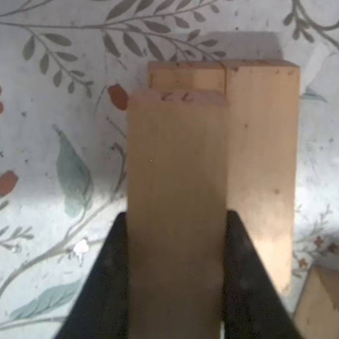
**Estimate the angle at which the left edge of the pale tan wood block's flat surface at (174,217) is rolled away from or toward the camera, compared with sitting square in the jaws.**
1° toward.

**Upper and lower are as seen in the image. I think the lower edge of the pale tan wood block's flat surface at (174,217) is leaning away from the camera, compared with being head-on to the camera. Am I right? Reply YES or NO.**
YES

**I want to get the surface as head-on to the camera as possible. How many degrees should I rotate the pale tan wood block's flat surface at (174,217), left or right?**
Turn it 2° left.

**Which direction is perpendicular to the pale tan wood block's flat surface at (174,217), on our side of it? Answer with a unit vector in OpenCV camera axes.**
[0.01, 0.41, -0.91]

